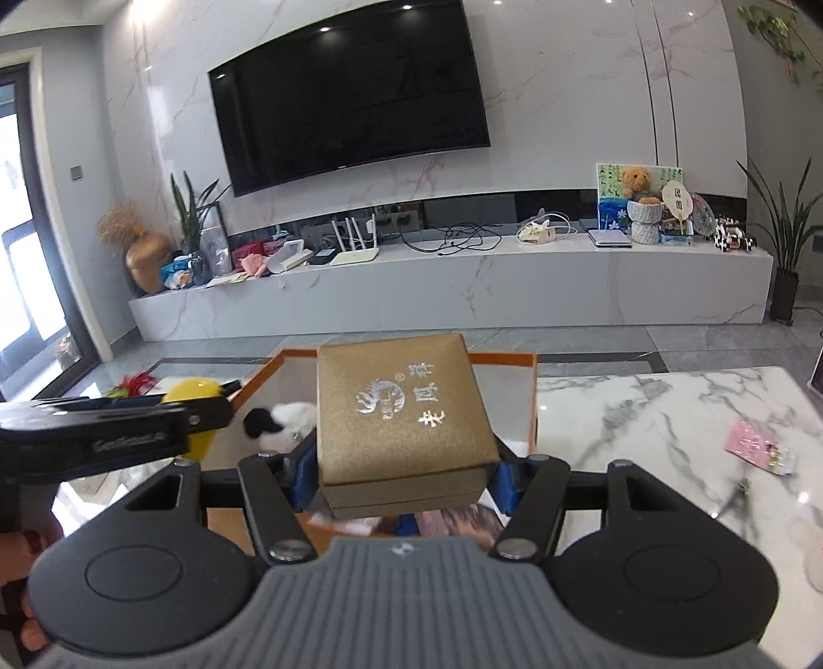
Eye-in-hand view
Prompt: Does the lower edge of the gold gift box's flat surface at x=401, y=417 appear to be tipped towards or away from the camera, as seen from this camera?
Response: towards

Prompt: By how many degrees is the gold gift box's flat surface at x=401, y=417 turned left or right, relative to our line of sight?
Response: 1° right

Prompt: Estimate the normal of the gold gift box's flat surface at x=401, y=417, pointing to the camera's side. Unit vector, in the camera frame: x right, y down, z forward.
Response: [0.04, -0.64, -0.77]

